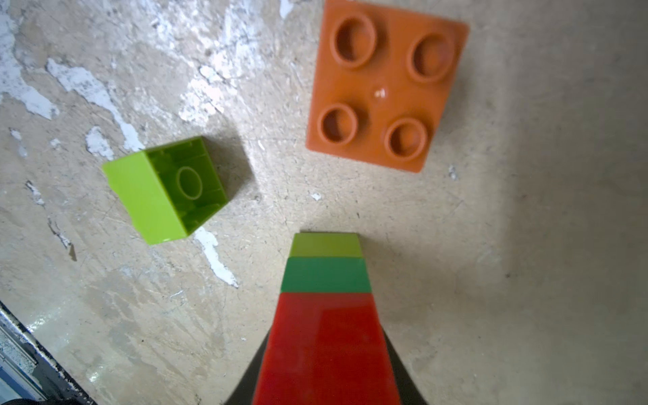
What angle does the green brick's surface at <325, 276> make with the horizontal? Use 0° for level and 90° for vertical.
89 degrees
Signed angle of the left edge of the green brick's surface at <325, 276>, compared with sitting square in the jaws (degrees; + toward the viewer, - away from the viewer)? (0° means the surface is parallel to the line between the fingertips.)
0
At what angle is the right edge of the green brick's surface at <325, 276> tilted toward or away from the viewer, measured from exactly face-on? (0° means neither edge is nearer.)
1 degree away
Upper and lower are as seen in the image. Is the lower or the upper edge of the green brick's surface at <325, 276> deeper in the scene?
Upper
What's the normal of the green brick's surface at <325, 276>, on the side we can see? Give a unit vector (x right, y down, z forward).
(0.01, -0.91, -0.41)
